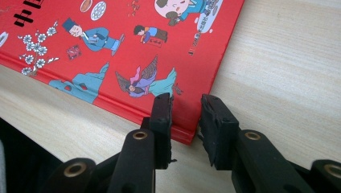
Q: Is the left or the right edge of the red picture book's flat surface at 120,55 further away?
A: Left.
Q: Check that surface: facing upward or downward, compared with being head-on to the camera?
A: Up.
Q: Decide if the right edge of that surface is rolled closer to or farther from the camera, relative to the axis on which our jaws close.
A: Closer.
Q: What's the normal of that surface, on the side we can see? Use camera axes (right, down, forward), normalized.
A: x=-0.20, y=-0.20, z=-0.96
